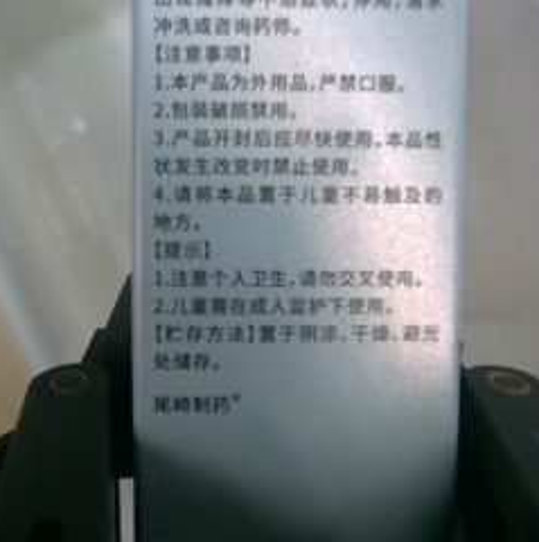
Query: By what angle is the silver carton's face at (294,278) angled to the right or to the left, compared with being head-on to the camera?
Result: 11 degrees right.
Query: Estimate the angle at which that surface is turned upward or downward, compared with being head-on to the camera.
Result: 4 degrees down.
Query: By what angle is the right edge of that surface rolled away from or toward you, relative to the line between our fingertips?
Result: 1 degree away.
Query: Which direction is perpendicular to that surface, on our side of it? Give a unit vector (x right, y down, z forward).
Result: [0.14, 0.05, -0.99]
